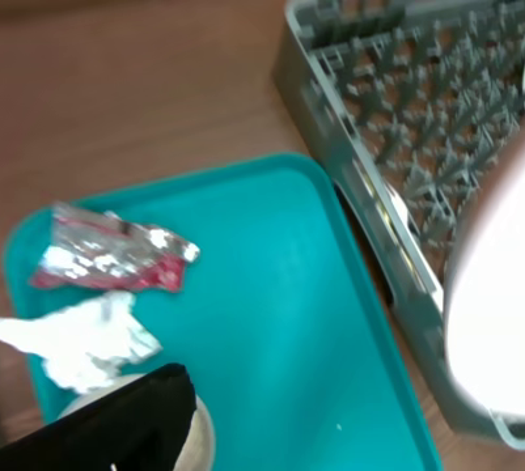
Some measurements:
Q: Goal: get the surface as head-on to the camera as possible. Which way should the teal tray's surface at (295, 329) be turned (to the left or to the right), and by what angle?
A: turn it 5° left
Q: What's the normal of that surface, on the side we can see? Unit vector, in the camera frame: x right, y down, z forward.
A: [0.02, -0.26, -0.96]
